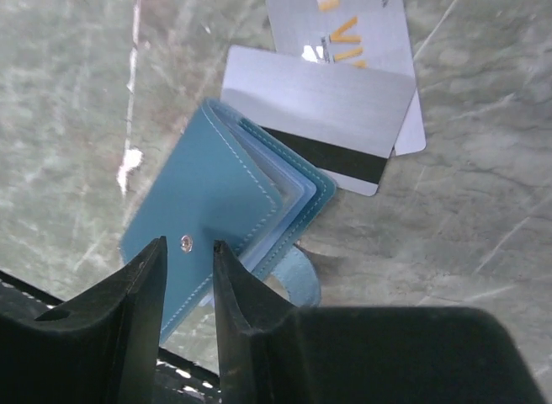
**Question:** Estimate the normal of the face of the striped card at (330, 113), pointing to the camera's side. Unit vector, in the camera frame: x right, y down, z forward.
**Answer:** x=-0.24, y=0.25, z=-0.94

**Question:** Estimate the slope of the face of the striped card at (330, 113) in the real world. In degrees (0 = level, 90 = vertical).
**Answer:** 1 deg

